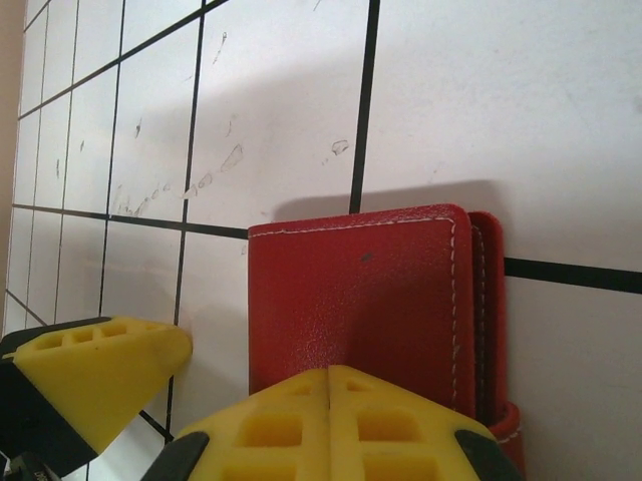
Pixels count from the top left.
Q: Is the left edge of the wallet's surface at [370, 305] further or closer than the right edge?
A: further
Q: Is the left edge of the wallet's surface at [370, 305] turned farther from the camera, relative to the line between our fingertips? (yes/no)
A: yes
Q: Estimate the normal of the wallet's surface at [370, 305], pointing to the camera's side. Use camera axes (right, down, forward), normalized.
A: x=-0.60, y=0.02, z=-0.80
